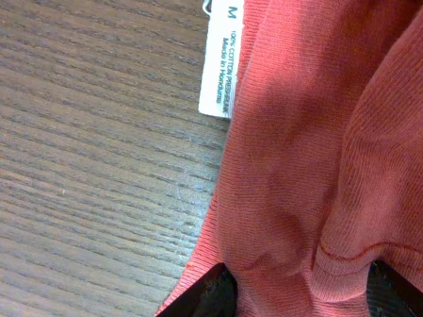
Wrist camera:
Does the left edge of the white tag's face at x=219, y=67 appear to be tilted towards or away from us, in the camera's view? away
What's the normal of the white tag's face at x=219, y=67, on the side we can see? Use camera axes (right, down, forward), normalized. (-0.33, 0.23, -0.92)
